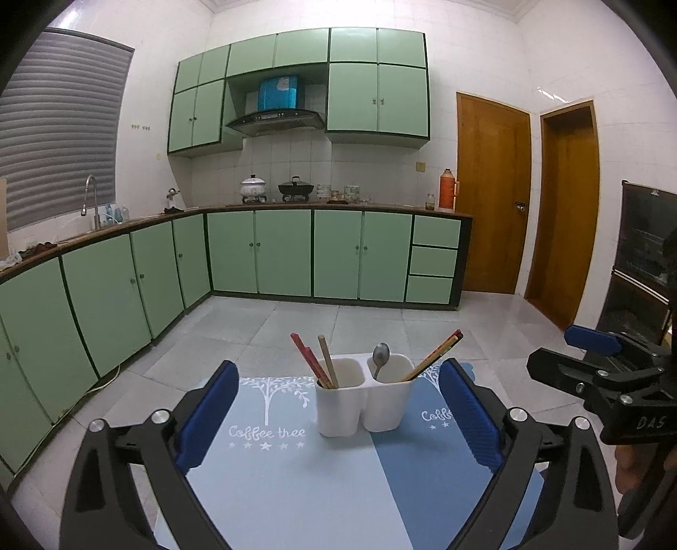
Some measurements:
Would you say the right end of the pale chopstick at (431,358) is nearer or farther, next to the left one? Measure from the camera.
nearer

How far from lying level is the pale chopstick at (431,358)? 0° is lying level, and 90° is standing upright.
61°

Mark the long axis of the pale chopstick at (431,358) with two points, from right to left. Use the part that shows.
(461,331) and (401,384)

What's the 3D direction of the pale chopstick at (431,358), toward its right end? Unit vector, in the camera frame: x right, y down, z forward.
[0.44, -0.73, -0.51]

